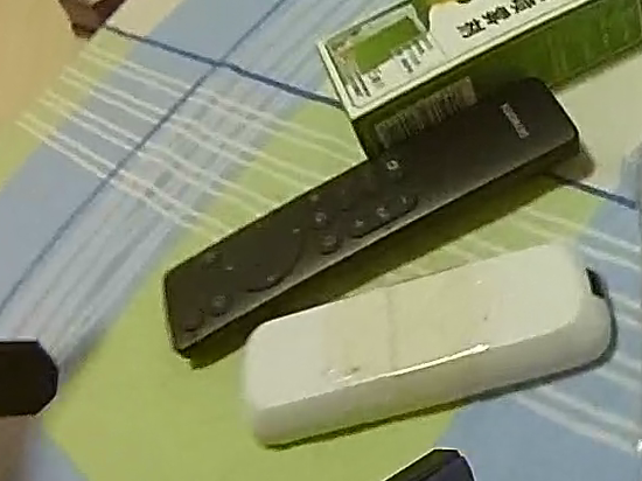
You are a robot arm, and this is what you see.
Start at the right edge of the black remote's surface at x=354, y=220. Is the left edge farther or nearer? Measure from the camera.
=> Farther
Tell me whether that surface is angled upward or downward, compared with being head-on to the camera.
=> Up
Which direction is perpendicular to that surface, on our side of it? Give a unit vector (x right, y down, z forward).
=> [-0.42, -0.59, -0.69]
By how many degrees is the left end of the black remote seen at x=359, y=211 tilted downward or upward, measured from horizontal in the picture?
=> 28° down
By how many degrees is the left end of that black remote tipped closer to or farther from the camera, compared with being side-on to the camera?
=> 5° farther
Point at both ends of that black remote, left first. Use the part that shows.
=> x=161, y=324 and x=565, y=106
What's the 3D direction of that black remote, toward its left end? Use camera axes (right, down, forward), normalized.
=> [-0.88, 0.46, 0.13]
